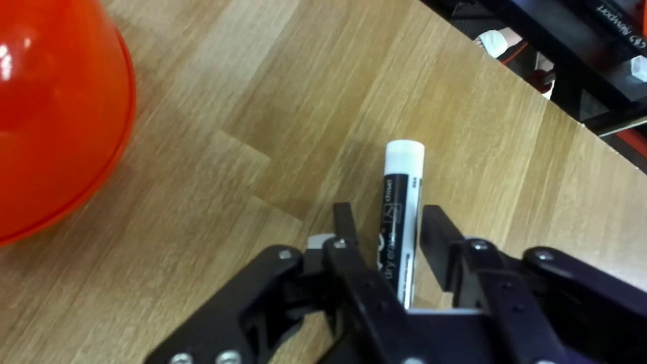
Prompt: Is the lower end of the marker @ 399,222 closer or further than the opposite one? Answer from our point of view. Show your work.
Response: Ends: lower 395,307; upper 403,140
Axis, upper to lower (right, down, forward): x=-0.09, y=0.97, z=-0.24
Result: Closer

